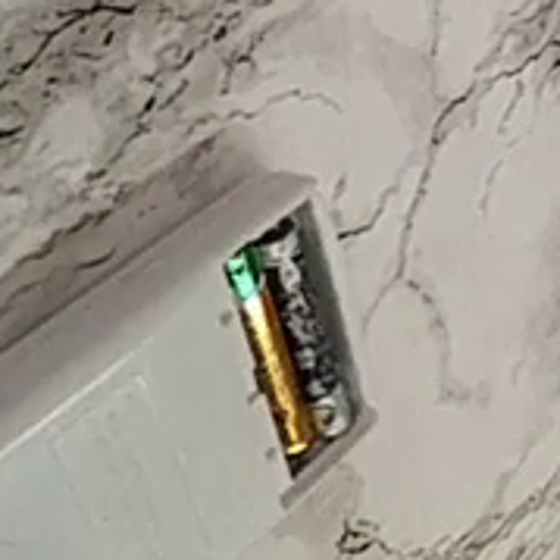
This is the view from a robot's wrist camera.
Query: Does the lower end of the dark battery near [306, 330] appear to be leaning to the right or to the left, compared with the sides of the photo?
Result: to the right
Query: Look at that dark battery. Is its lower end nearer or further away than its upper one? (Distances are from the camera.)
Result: further away
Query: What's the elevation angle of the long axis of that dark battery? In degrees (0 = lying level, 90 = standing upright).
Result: 1°
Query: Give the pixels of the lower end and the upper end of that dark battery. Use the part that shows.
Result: [340, 436] and [271, 224]
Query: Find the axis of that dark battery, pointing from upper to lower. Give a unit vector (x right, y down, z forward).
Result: [0.28, 0.83, 0.48]
